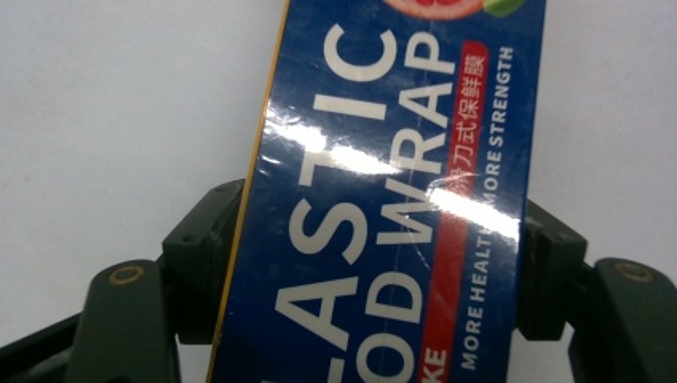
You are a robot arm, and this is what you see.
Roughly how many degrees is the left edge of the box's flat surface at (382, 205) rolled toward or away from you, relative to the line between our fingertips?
Away from me by 2°.
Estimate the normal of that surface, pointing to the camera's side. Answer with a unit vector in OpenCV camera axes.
[-0.02, -0.14, -0.99]
